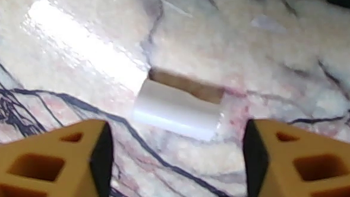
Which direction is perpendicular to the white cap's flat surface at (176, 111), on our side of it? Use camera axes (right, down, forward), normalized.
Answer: x=-0.14, y=0.45, z=-0.88
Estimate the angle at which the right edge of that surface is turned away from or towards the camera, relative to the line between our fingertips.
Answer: towards by 7 deg
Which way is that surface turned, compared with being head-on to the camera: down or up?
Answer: down
